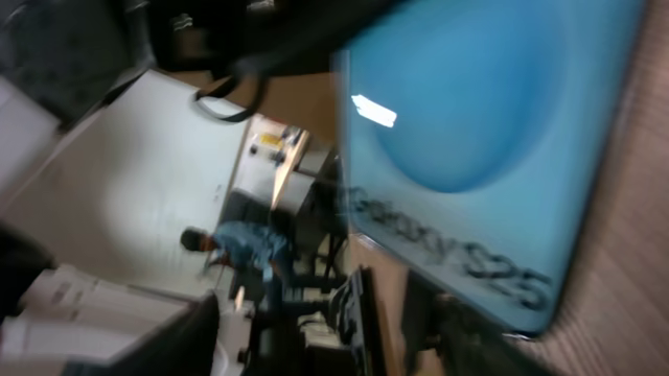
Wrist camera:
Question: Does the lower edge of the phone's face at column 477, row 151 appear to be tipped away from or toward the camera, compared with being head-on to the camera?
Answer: away from the camera

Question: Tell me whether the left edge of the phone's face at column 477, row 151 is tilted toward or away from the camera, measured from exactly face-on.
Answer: away from the camera

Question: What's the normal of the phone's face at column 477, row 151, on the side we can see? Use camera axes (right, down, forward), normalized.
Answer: [-0.81, 0.24, -0.54]

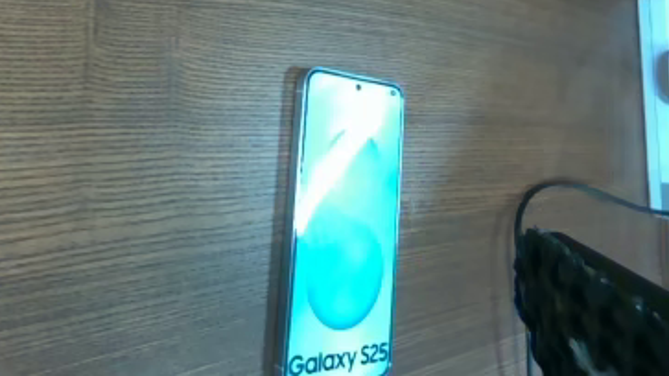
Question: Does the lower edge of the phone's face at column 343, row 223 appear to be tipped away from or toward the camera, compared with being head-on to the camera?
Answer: away from the camera

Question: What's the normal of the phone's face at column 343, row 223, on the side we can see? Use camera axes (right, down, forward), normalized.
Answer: [0.68, 0.08, -0.73]

